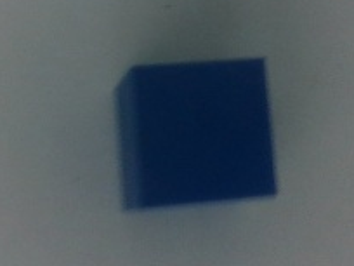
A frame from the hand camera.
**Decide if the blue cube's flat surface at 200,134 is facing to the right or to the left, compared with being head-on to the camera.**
to the right

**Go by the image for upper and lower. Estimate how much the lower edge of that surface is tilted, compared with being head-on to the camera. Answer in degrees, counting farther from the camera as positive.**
-6

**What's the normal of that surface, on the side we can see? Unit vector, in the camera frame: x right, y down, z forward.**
[0.18, -0.10, -0.98]

